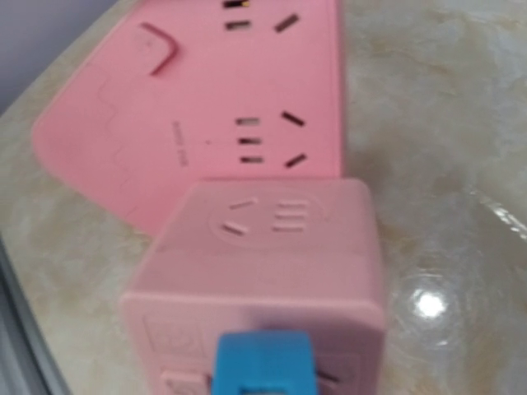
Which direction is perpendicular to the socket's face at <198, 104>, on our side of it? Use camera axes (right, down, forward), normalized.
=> (-0.20, 0.44, -0.88)
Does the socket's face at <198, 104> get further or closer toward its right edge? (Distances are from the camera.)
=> closer
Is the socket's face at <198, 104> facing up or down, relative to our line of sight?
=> down
